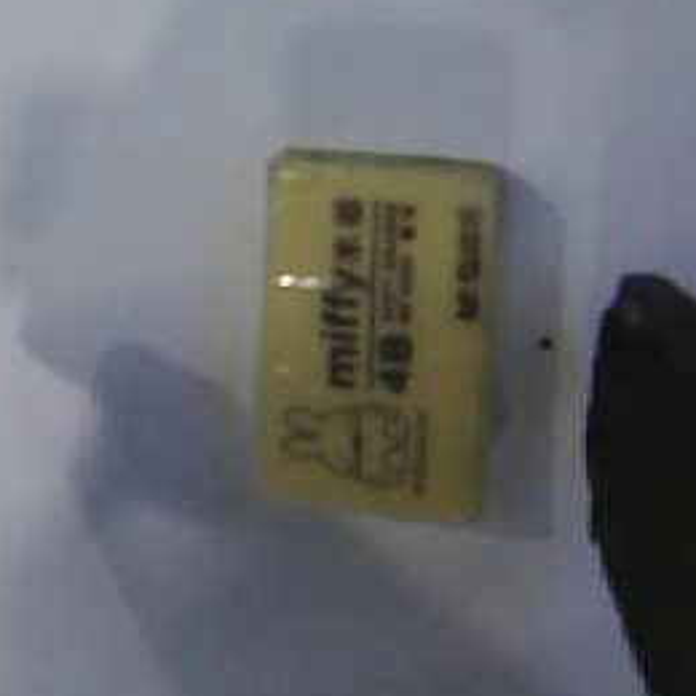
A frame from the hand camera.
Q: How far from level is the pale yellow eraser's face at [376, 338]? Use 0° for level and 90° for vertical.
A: 1 degree.
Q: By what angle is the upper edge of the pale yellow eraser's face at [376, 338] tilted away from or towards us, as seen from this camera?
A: Towards by 14 degrees.
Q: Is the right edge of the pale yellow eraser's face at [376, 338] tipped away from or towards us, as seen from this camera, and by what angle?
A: Towards by 9 degrees.
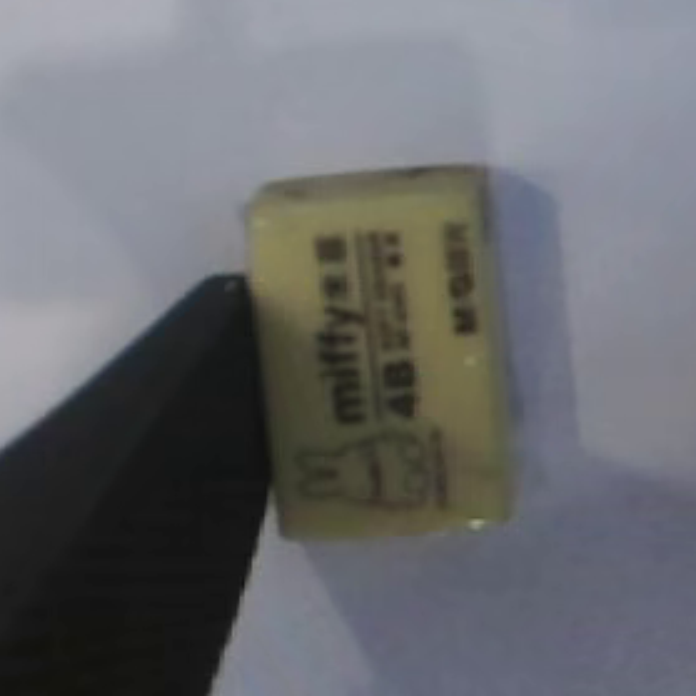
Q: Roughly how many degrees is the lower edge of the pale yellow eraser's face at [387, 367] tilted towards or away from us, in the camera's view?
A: Away by 23 degrees.
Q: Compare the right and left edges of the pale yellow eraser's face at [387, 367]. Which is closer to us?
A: Right.
